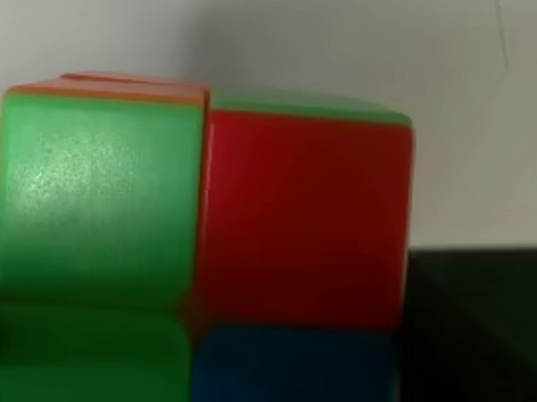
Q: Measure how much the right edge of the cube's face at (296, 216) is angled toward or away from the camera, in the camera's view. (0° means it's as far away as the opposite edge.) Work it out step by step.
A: Normal (right, down, forward): (0.10, 0.13, -0.99)
Result: away from the camera by 8 degrees
